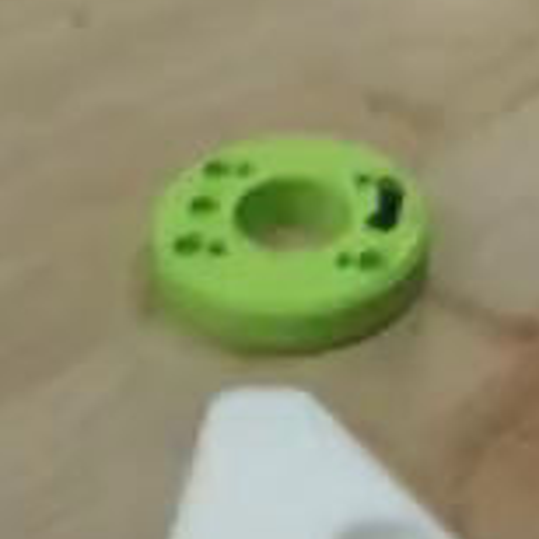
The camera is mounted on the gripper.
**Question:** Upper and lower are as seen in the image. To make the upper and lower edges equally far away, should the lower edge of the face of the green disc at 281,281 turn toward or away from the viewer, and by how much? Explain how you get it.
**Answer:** Normal (right, down, forward): (-0.06, -0.73, -0.68)
Result: Turn it away from the viewer by 46°

